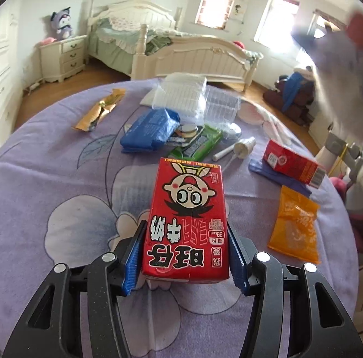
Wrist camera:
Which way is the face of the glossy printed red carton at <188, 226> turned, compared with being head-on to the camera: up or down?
Up

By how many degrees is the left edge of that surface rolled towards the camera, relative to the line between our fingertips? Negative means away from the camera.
5

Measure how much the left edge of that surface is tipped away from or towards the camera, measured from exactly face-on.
Towards by 8°

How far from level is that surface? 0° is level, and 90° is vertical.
8°

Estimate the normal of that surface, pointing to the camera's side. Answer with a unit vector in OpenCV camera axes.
[0.09, -0.56, -0.82]

